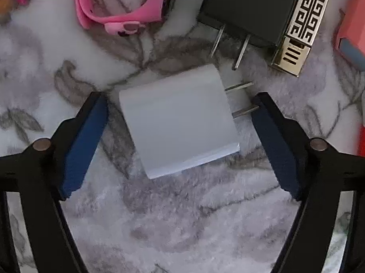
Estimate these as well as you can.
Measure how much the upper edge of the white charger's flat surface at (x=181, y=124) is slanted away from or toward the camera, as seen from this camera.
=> toward by 13 degrees
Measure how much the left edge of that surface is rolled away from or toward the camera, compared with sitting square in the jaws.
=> away by 2 degrees
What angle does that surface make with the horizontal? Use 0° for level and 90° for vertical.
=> 2 degrees
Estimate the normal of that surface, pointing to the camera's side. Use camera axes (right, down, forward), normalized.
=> [0.00, 0.26, -0.96]
